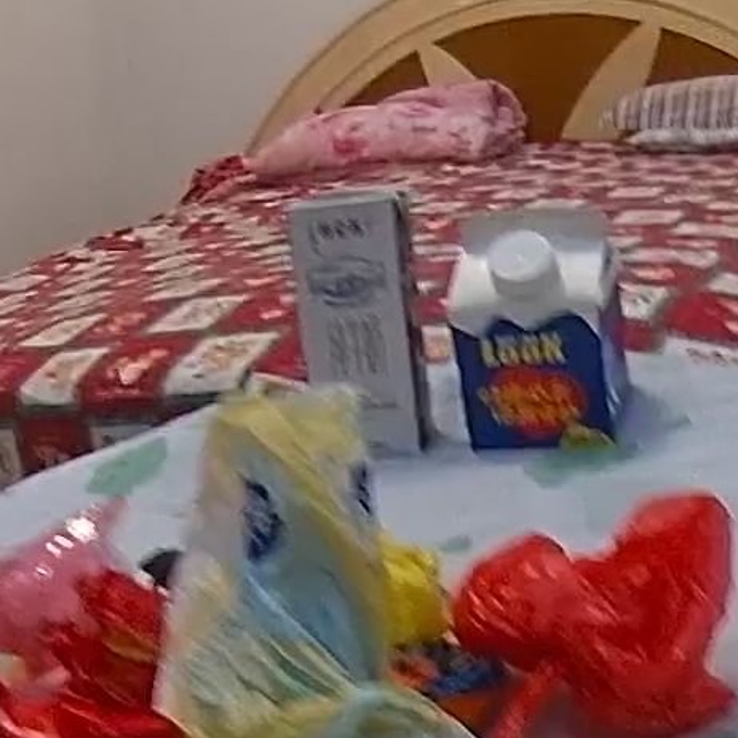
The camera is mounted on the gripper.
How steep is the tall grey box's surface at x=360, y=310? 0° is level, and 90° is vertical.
90 deg
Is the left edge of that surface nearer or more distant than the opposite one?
more distant
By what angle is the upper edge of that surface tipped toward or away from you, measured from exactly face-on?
toward me by 14 deg
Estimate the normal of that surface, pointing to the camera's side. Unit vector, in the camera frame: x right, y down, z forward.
x=-0.22, y=0.29, z=-0.93
